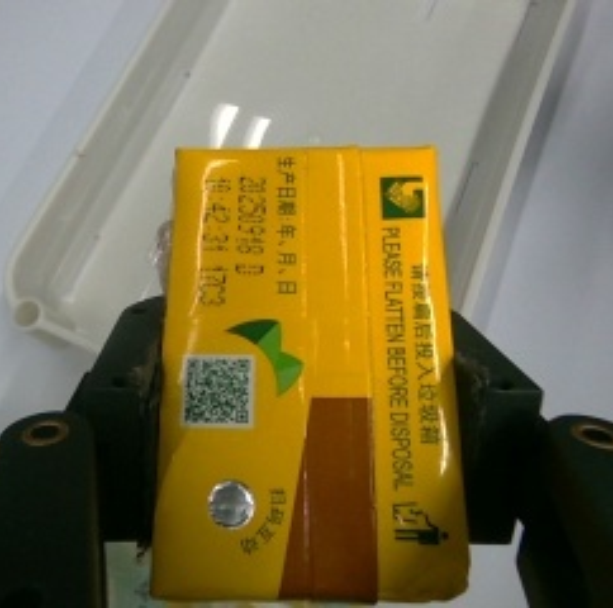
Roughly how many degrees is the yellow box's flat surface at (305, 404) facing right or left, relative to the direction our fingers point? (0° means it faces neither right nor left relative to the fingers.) 3 degrees left.
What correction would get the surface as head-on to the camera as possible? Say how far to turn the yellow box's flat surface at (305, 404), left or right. Turn it 4 degrees left.
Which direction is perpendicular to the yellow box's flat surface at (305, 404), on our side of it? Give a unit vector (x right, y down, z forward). [0.07, -0.28, -0.96]
